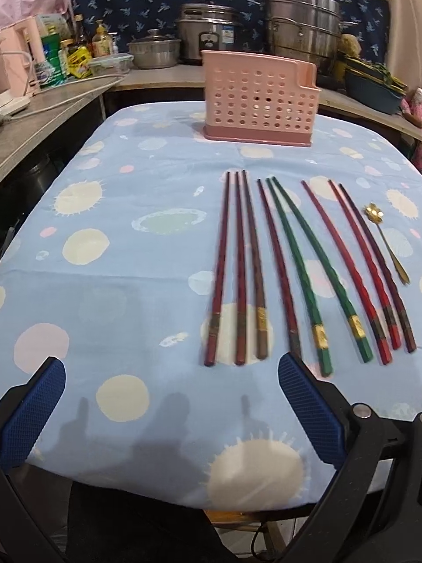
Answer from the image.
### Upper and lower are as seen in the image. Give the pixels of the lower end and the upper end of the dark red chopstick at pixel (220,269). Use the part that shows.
(208,366) and (227,172)

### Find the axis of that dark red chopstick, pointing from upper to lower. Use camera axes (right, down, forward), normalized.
[-0.10, 0.80, -0.59]

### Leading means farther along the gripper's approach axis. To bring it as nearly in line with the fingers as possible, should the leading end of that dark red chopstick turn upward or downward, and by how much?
Turn it down by 39 degrees.

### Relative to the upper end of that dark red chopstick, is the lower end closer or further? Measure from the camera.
Closer.

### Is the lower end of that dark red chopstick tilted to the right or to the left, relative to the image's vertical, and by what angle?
Left by 6 degrees.

